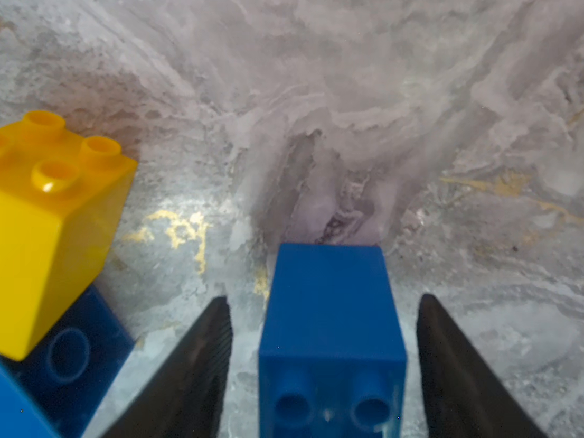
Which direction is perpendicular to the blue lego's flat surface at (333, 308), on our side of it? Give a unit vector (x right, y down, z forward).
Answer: [0.02, -0.86, -0.52]
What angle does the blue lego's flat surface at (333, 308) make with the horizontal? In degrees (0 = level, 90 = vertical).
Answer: 88 degrees
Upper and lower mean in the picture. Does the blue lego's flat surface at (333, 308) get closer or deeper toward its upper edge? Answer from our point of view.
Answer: Deeper
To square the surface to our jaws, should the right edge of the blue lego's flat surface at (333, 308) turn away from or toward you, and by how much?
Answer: Turn it toward me by 3 degrees
